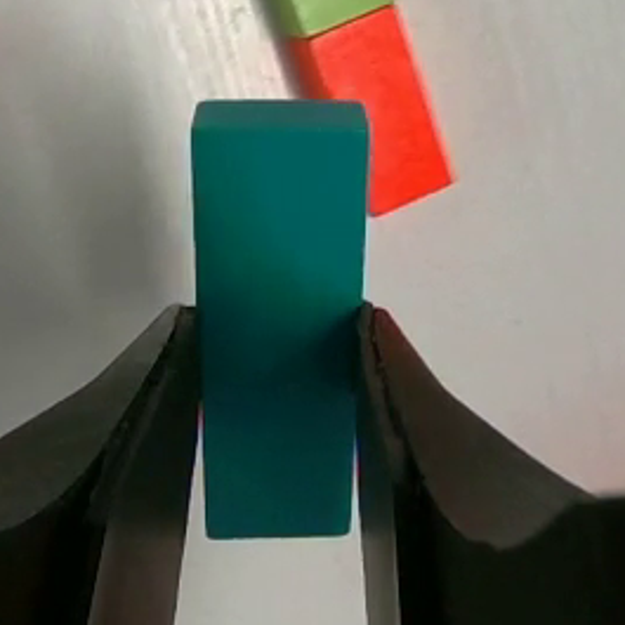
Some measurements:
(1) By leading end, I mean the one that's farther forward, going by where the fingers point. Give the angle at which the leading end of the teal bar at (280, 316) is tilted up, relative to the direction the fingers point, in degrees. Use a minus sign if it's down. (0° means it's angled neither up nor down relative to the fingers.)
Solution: 61
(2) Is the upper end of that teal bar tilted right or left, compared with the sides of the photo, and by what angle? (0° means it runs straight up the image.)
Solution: right by 1 deg
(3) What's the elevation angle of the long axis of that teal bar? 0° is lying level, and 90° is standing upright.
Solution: 10 deg
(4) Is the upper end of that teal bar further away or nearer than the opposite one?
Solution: nearer
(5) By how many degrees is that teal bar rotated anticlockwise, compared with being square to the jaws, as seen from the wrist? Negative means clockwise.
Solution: -2
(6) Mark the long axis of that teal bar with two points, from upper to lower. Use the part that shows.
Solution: (285, 101) and (275, 539)
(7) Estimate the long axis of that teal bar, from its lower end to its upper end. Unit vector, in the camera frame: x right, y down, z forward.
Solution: [0.03, -0.89, -0.46]
